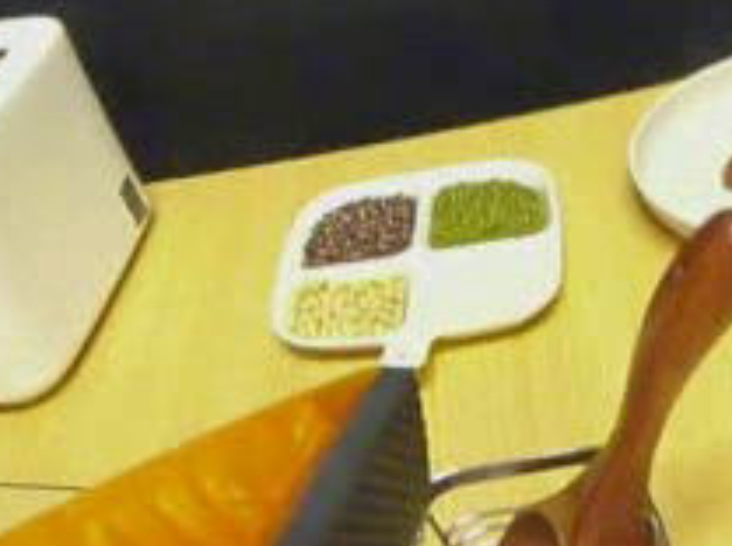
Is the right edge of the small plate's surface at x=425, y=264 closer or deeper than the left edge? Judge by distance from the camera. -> Closer
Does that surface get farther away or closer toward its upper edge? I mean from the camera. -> Farther away
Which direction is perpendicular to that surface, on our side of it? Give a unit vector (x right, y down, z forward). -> (-0.32, -0.73, -0.60)
